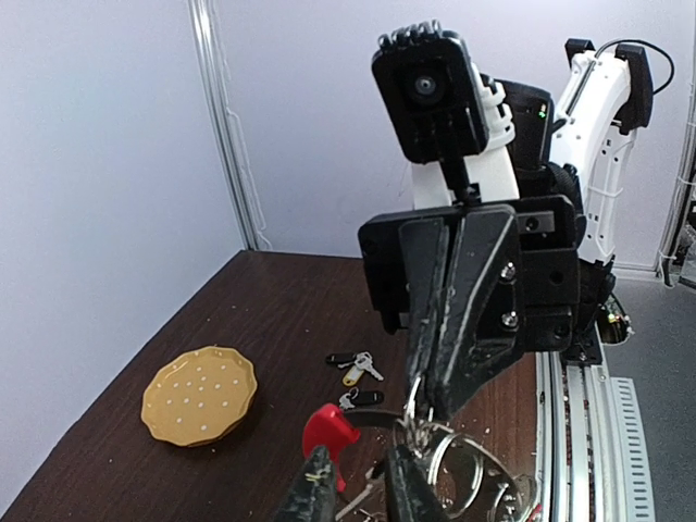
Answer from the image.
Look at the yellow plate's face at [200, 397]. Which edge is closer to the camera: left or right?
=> the right edge
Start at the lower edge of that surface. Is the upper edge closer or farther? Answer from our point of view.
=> farther
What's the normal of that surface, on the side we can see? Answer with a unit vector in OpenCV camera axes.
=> (-0.10, -0.84, -0.53)
